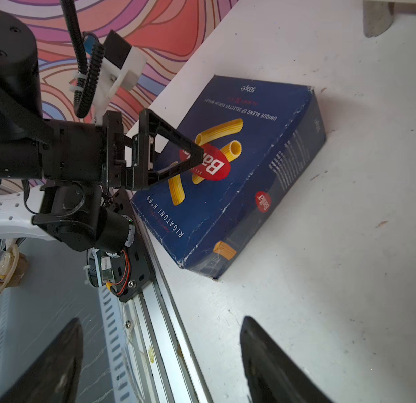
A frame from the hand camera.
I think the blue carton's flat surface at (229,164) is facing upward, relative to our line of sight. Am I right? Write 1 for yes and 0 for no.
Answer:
1
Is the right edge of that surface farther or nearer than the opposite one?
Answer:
Nearer.
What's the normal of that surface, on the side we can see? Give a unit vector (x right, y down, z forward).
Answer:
(-0.49, -0.39, -0.78)
